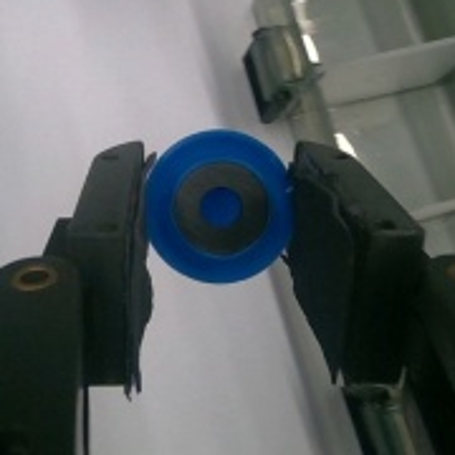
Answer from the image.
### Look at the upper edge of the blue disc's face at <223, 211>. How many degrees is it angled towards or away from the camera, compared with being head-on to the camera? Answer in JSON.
{"direction": "towards", "degrees": 12}

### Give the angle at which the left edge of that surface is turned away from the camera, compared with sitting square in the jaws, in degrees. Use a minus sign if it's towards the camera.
2

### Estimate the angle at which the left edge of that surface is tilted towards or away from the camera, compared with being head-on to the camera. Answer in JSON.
{"direction": "towards", "degrees": 4}

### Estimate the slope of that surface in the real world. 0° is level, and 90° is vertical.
22 degrees

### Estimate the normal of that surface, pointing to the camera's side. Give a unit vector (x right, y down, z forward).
(0.07, 0.23, -0.97)

